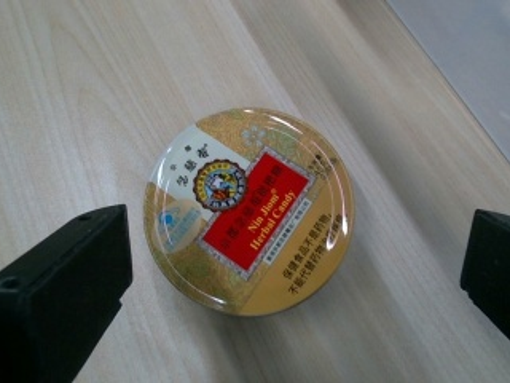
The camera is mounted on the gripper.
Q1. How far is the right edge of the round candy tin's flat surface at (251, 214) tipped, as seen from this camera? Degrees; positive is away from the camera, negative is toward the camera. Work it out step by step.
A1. Normal (right, down, forward): [-0.04, -0.25, -0.97]
Result: -3

